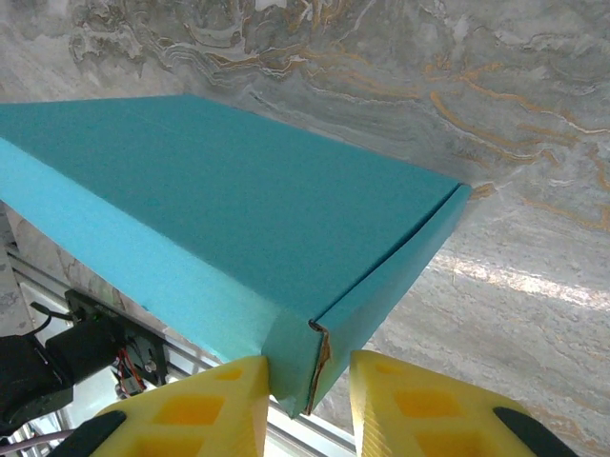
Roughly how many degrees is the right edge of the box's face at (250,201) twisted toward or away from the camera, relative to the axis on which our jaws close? 11° away.
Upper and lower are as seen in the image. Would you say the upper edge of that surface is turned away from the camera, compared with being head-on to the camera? Yes.
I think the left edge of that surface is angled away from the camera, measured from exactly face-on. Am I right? No.
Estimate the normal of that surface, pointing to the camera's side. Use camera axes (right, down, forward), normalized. (0.16, -0.86, -0.48)
